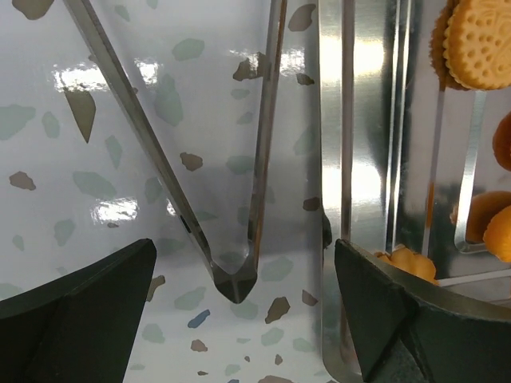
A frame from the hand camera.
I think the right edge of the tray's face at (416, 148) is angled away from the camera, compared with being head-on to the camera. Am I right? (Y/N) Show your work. Normal (right, down, forward): x=0.12, y=0.31, z=-0.94
Result: Y
